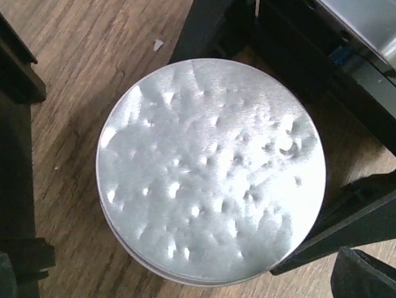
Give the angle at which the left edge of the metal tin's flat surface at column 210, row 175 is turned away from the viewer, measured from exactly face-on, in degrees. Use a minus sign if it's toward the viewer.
-9

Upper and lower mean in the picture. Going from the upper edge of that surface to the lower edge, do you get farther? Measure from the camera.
No.

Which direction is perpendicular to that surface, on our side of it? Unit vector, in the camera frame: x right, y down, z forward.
(0.11, -0.31, -0.94)

